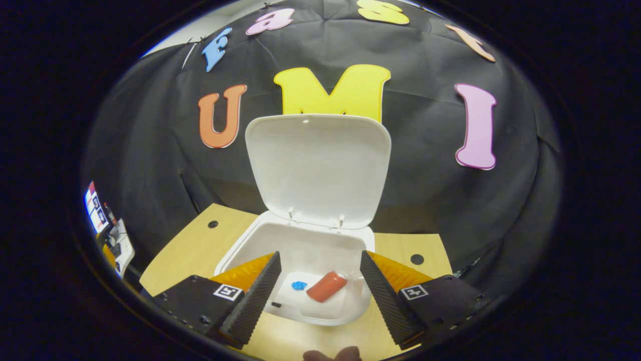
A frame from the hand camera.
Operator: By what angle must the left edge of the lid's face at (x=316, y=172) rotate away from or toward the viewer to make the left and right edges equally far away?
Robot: turn it 13° toward the viewer
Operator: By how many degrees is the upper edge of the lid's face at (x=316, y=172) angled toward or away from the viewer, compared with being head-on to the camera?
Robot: 27° toward the viewer
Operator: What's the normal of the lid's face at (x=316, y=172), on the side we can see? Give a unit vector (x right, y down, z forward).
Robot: (-0.17, 0.49, -0.86)
